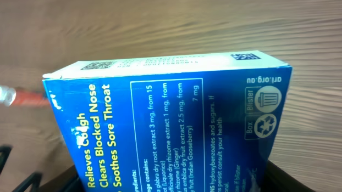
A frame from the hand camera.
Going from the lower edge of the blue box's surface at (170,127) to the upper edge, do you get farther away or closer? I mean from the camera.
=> Closer
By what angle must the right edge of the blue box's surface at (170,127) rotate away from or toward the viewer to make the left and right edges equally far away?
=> Turn it away from the viewer by 2°
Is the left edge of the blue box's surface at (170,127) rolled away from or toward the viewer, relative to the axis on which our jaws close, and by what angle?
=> 0°
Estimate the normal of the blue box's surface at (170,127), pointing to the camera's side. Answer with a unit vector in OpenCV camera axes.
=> x=-0.03, y=0.31, z=-0.95
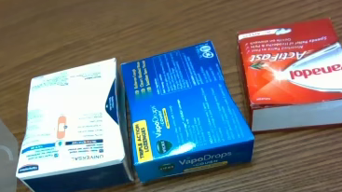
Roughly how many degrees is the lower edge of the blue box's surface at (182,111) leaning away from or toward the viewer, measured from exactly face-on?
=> Toward the viewer by 42°
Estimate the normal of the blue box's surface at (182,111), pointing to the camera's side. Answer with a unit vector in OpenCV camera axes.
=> x=-0.13, y=-0.70, z=-0.70
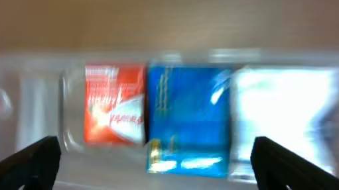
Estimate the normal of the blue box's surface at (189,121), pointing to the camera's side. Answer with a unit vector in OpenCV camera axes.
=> x=-0.15, y=0.05, z=-0.99
